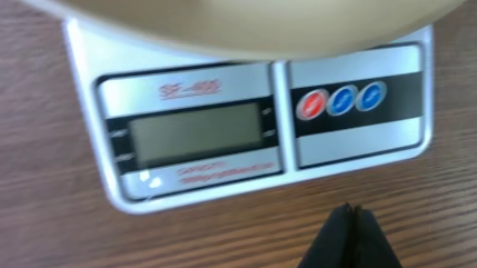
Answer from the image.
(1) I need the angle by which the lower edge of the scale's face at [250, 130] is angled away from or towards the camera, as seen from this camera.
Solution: 19 deg away from the camera
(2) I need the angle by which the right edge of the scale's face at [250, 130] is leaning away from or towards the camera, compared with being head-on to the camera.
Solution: 3 deg away from the camera
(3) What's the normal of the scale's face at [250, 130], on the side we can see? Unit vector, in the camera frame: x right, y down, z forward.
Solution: (0.02, 0.33, -0.94)
